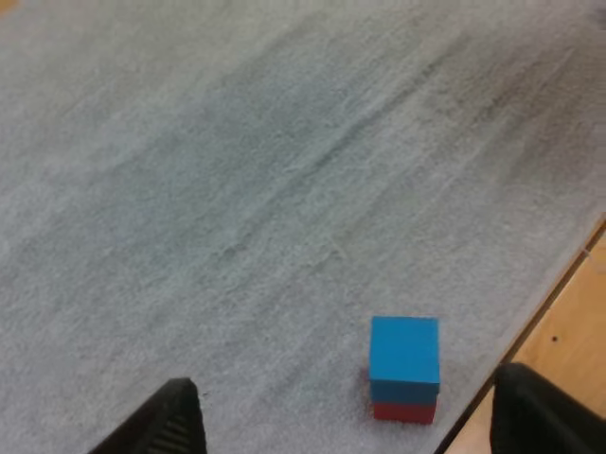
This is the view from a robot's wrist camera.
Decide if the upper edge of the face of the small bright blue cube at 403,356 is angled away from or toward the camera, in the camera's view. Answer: Away
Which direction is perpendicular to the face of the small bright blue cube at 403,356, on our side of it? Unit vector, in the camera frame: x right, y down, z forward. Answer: x=-0.11, y=-0.56, z=-0.82
